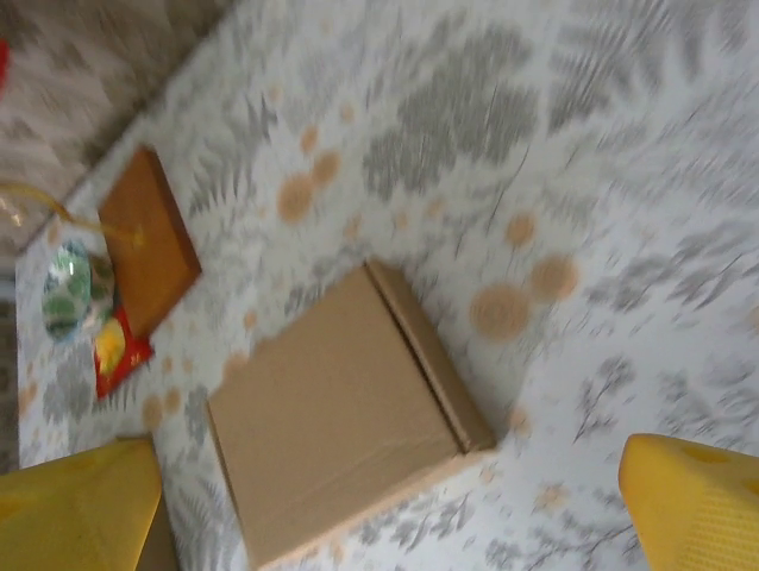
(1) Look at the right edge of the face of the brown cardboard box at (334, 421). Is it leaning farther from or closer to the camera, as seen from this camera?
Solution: closer
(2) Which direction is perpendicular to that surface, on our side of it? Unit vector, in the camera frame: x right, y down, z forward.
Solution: [-0.56, -0.14, -0.81]
